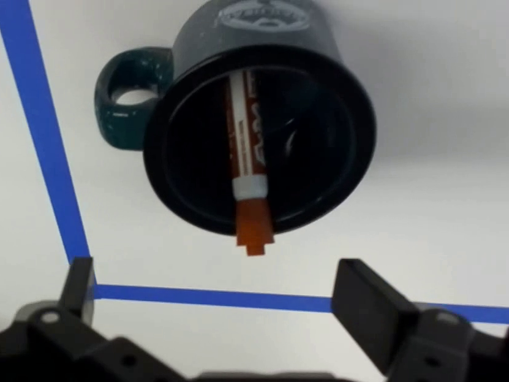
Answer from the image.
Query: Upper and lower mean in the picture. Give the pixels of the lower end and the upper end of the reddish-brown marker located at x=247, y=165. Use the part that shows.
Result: x=256, y=256 and x=237, y=71
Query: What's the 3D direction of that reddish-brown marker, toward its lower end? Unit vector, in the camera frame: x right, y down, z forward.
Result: (0.11, 0.99, -0.12)
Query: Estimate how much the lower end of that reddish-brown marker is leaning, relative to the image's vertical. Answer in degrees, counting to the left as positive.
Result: -6
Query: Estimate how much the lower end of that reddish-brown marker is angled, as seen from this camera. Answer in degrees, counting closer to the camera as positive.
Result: 10
